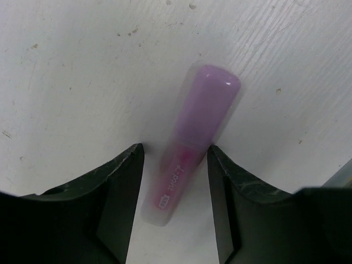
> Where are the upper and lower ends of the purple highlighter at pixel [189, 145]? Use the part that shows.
[225, 70] and [152, 223]
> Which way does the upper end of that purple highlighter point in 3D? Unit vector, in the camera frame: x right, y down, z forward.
x=0.36, y=-0.82, z=-0.45
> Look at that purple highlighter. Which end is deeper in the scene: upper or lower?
the lower end
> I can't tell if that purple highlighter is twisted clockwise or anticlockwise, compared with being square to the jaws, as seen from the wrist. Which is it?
clockwise
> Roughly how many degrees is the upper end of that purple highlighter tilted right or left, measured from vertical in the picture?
25° right
